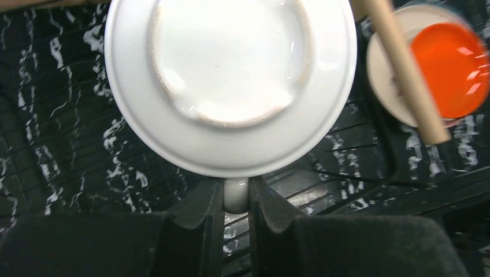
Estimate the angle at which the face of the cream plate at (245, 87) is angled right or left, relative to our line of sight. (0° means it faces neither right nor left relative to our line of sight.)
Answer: right by 8 degrees
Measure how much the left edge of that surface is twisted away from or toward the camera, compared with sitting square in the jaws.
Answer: toward by 6 degrees
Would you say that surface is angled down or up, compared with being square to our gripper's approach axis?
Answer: up
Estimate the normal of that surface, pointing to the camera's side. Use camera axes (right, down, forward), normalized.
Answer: x=0.13, y=0.25, z=-0.96
